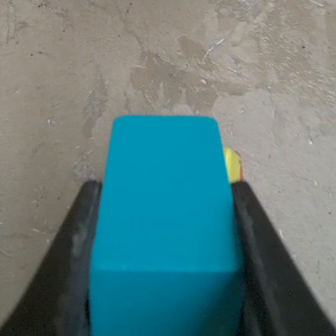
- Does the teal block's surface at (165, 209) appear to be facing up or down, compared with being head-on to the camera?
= up
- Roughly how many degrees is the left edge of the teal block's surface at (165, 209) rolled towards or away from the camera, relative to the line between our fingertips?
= 2 degrees towards the camera
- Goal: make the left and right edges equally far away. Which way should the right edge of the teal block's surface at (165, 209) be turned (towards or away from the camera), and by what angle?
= turn it 2 degrees towards the camera
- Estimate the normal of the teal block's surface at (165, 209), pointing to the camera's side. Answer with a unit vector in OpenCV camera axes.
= x=0.03, y=-0.69, z=-0.72
